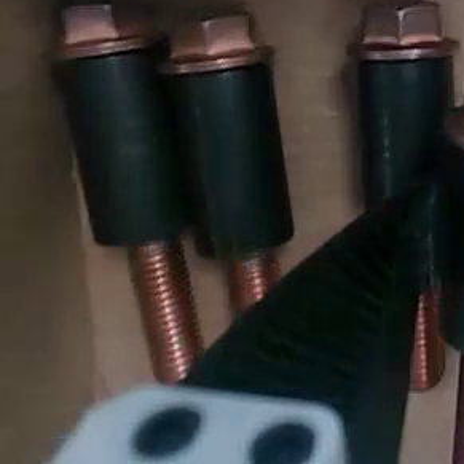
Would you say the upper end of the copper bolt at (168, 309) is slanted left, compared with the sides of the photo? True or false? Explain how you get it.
Ends: upper (155, 241); lower (182, 379)
Result: true
